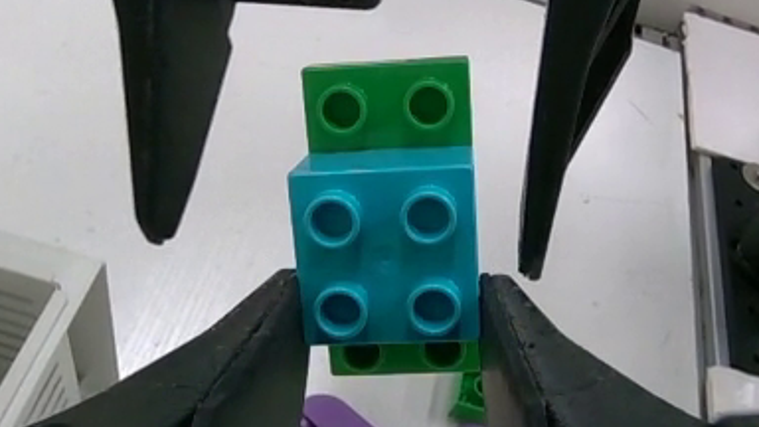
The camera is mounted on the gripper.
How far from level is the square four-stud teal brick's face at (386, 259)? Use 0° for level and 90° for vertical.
54°.
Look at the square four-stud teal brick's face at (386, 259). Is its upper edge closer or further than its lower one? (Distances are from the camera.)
Closer.
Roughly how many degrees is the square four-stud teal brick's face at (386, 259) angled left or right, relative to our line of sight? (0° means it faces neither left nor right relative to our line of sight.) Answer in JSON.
{"direction": "left", "degrees": 5}
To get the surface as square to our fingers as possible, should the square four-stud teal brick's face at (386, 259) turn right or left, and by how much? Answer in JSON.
{"turn": "right", "degrees": 3}
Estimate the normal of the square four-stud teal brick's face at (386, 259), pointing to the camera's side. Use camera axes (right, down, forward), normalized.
[-0.10, 0.25, -0.96]
